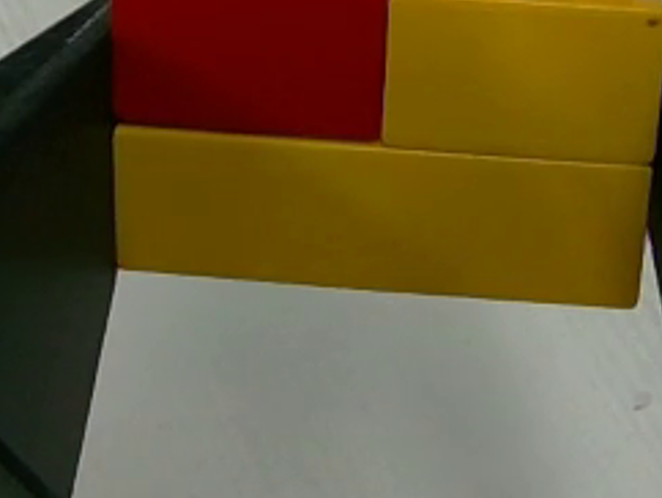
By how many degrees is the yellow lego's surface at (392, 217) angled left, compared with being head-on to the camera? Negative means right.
3
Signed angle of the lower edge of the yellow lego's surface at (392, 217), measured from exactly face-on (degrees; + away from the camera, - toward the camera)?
33
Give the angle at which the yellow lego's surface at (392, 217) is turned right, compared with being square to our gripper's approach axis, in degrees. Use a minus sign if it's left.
-3
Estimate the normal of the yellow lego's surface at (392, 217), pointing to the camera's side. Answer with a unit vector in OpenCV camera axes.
x=-0.10, y=0.57, z=-0.82
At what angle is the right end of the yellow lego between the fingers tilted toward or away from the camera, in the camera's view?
0 degrees
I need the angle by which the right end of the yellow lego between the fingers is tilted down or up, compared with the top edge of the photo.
down by 6 degrees
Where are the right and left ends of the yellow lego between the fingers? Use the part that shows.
(648, 249) and (106, 193)
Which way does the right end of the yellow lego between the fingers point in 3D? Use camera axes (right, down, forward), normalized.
x=0.99, y=0.11, z=-0.04
